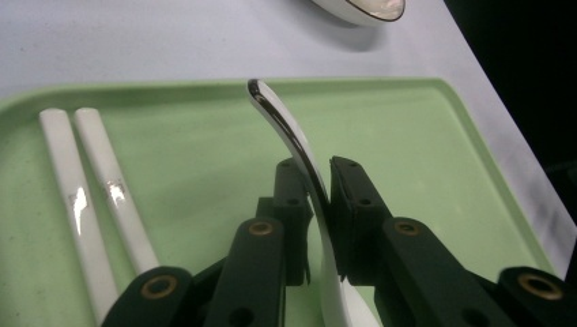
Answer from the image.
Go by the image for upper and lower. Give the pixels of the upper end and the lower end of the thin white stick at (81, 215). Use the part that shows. (52, 109) and (111, 319)
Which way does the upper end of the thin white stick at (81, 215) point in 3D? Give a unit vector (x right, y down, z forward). [-0.34, -0.94, 0.10]
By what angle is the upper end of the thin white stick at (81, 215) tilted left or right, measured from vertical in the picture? Left by 16 degrees
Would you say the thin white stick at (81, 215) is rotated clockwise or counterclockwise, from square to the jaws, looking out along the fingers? Counterclockwise
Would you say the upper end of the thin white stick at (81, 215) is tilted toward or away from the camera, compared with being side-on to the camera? Away
